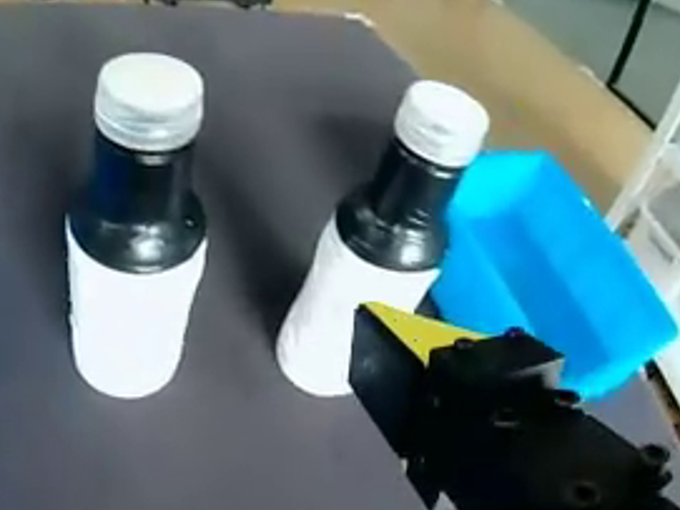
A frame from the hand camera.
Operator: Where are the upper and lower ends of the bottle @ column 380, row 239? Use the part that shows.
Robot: column 464, row 94 and column 284, row 377
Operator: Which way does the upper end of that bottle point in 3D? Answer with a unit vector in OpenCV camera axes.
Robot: (0.41, -0.68, -0.61)
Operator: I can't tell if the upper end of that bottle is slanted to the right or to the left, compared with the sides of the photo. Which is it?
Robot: to the right
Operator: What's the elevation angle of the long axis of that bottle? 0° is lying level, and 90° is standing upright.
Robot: 82 deg
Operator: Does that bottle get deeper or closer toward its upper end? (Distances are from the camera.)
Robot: closer
